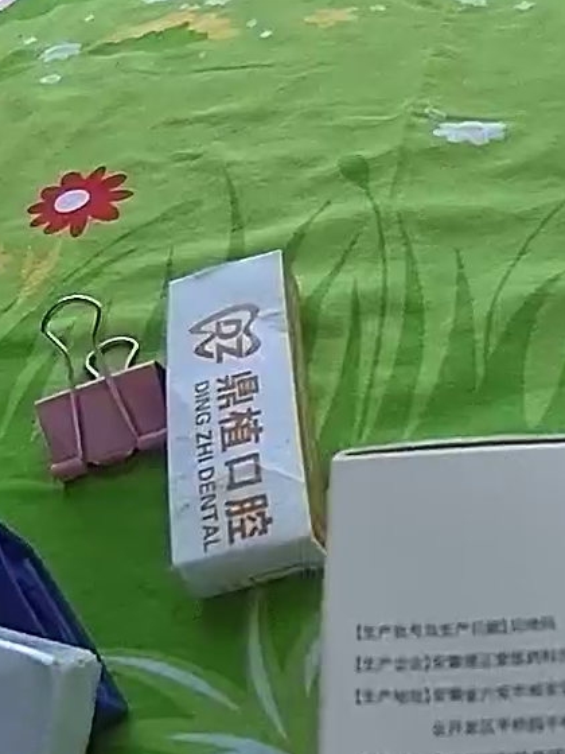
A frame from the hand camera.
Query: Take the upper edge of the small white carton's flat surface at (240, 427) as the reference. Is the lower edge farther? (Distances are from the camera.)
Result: Nope.
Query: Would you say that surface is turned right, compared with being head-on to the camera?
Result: Nope.
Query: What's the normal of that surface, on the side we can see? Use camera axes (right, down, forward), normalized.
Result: x=-0.28, y=-0.58, z=-0.77
